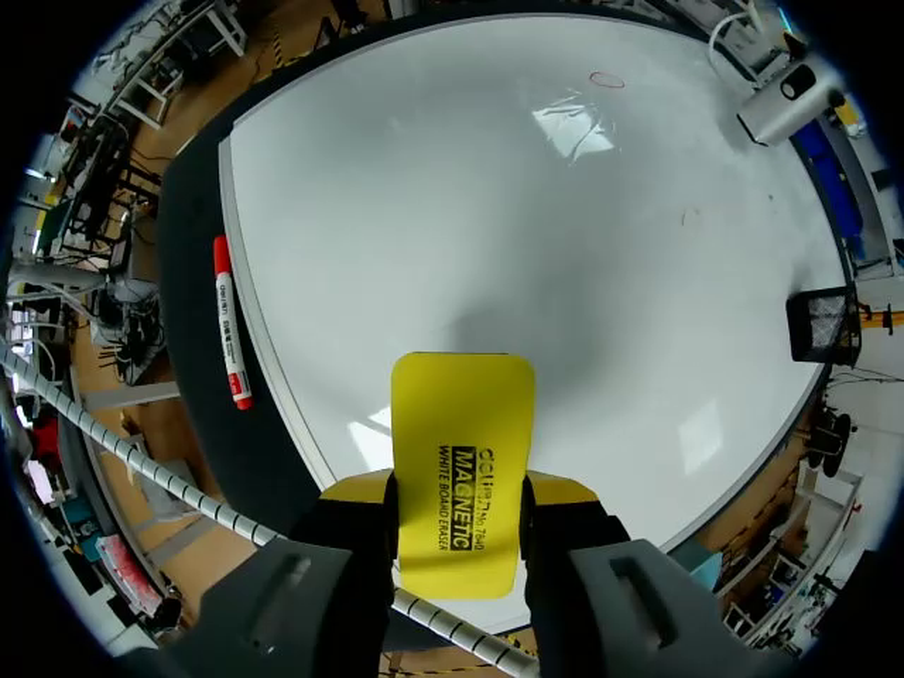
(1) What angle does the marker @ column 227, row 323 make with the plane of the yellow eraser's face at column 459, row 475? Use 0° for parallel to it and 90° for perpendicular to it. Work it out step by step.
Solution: Ends: upper column 221, row 236; lower column 246, row 409
Axis, lower to upper (right, down, forward): x=-0.29, y=-0.96, z=0.05
Other normal: x=0.00, y=-0.12, z=-0.99
Result: 4 degrees
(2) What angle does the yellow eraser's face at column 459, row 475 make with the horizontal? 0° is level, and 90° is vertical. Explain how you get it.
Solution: Normal (right, down, forward): x=0.00, y=-0.12, z=-0.99
Up: x=-0.04, y=-0.02, z=-1.00
Result: 6 degrees
